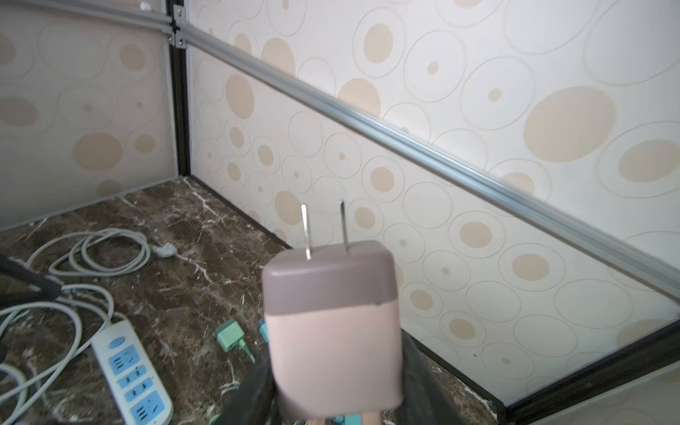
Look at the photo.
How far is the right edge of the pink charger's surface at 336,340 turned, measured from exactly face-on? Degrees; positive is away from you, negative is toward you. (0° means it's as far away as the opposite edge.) 0
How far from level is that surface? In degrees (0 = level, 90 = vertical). 59 deg.
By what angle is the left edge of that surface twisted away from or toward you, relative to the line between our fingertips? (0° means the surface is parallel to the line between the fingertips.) 0 deg.
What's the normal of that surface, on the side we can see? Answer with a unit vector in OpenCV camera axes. (0.01, 0.05, -1.00)
